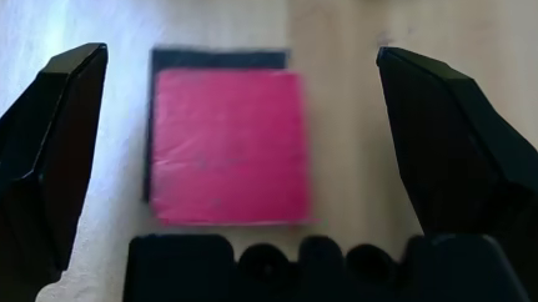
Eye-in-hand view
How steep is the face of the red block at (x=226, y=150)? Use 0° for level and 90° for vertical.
1°.
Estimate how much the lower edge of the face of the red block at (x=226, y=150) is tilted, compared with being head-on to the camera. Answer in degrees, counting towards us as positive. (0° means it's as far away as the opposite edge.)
6
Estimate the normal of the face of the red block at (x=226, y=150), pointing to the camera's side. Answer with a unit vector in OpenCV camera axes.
x=0.17, y=-0.11, z=-0.98
